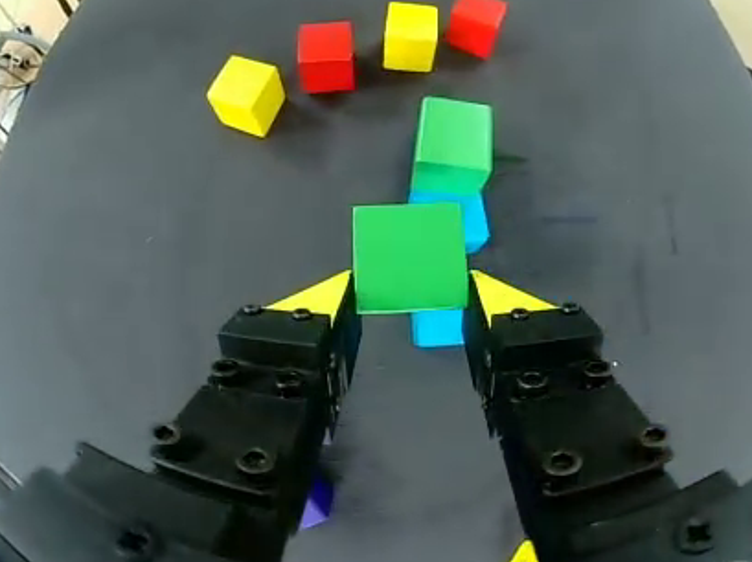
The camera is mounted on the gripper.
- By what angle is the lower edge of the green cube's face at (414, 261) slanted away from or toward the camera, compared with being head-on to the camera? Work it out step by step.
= Normal (right, down, forward): x=-0.06, y=-0.06, z=-1.00
Result: toward by 6 degrees
